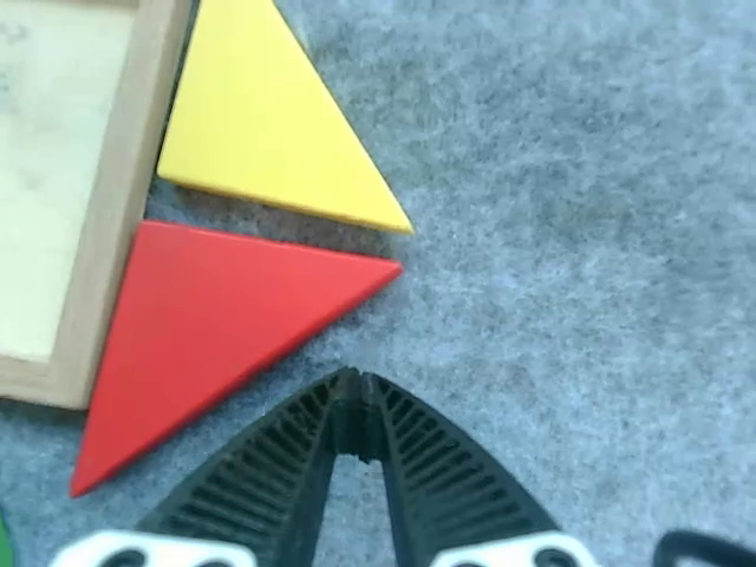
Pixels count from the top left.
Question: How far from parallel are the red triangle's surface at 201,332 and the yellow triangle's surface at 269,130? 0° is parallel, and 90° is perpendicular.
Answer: 3 deg

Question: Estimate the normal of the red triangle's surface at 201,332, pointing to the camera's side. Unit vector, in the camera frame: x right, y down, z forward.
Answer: [-0.04, -0.14, -0.99]

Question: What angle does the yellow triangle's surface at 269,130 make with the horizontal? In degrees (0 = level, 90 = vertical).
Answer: 3 deg

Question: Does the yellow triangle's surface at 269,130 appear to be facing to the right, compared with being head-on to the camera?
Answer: nope

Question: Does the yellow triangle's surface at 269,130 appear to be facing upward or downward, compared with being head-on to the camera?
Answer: up

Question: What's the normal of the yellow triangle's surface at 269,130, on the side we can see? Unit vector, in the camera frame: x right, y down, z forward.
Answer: [-0.09, -0.12, -0.99]

